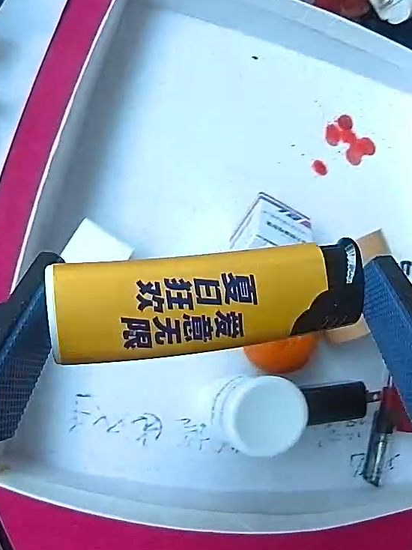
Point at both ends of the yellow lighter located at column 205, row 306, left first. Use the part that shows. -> column 44, row 320 and column 364, row 278
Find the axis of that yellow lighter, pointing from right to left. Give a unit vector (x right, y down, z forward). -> (-0.97, 0.11, -0.23)
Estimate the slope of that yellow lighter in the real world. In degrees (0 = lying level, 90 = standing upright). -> 4 deg
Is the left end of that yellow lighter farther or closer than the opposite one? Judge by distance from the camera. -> Closer
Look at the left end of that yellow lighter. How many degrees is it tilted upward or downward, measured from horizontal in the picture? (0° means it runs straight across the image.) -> Down by 7 deg
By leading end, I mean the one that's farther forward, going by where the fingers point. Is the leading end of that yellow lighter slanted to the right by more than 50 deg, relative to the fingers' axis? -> Yes
